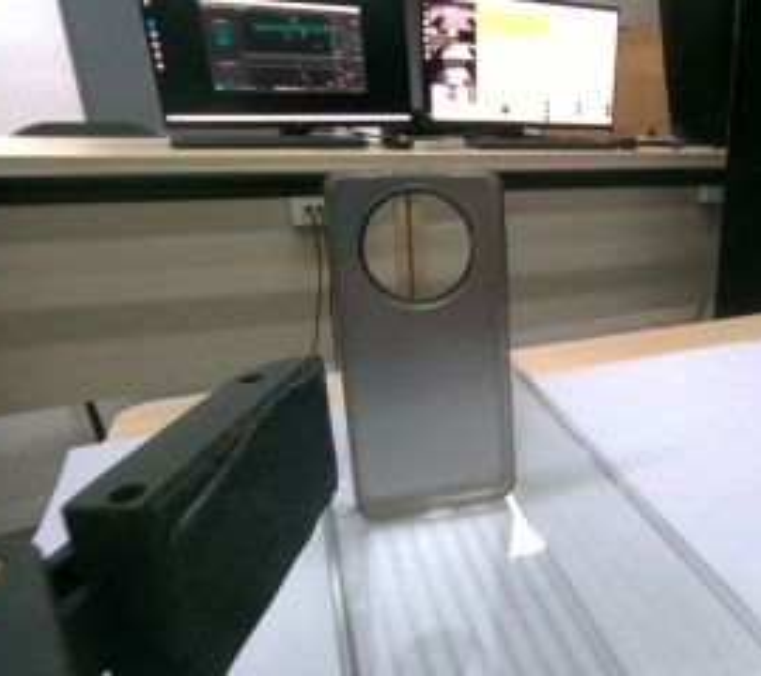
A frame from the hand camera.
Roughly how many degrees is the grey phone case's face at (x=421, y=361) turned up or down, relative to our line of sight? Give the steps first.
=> Normal (right, down, forward): [0.02, 0.25, -0.97]
Result: down by 17 deg
